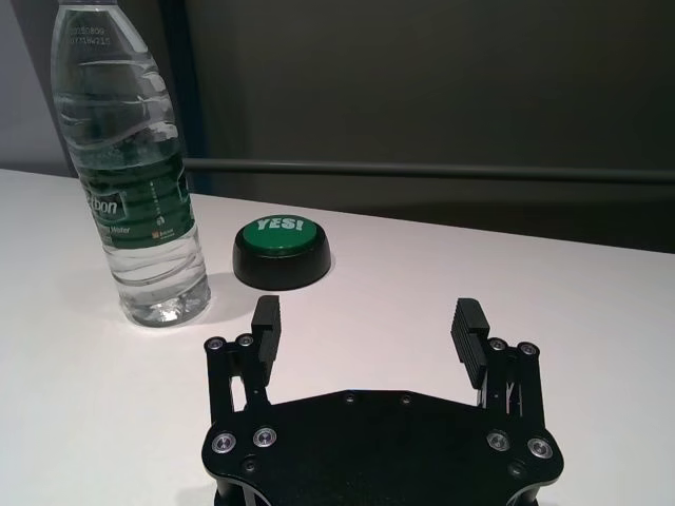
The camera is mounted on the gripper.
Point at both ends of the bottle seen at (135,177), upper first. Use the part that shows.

(86,0) and (175,323)

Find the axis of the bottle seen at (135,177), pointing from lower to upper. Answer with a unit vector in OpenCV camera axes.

x=-0.02, y=-0.87, z=-0.50

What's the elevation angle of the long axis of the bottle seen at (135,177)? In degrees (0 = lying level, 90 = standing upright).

89 degrees

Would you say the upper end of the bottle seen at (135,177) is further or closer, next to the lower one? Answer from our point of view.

closer

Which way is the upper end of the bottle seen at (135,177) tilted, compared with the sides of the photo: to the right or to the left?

to the left

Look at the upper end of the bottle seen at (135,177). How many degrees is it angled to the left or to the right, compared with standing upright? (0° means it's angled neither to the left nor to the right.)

to the left by 1 degree

